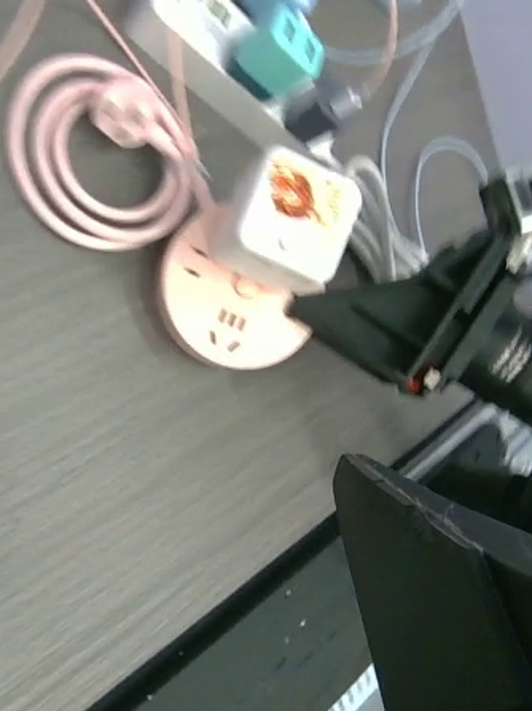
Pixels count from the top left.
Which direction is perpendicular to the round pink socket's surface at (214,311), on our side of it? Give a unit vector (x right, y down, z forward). [0.35, -0.03, -0.94]
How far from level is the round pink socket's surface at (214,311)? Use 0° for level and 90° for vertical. 22°
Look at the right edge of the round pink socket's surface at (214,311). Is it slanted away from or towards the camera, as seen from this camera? Away
